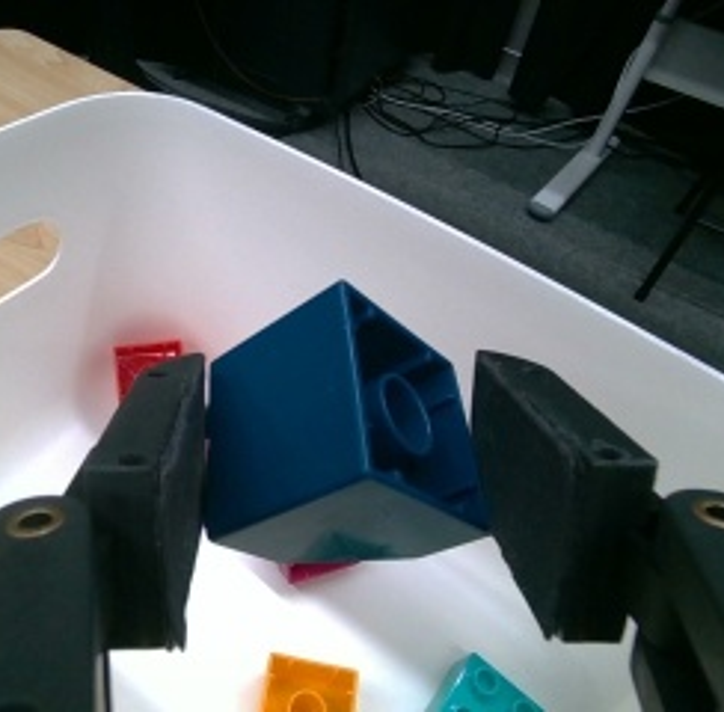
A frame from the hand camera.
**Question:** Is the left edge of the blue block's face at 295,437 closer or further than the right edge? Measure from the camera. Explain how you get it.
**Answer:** Normal (right, down, forward): [-0.51, -0.41, -0.75]
Result: Further

